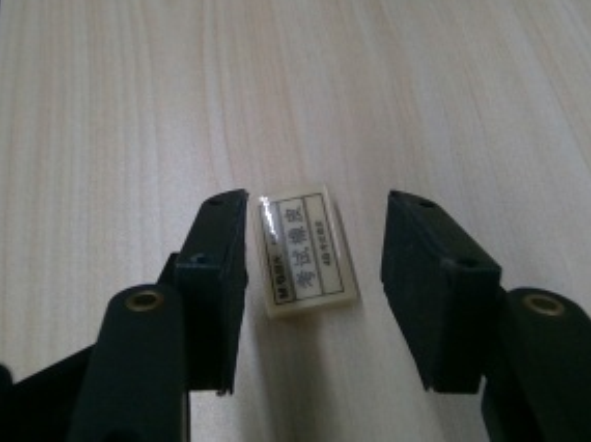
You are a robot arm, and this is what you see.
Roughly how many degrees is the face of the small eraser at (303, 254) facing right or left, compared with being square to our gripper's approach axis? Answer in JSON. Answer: {"direction": "left", "degrees": 8}
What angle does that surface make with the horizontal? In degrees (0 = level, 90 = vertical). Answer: 1°.
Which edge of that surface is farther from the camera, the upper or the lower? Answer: Upper.
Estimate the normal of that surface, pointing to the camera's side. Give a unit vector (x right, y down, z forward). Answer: [-0.04, -0.29, -0.96]
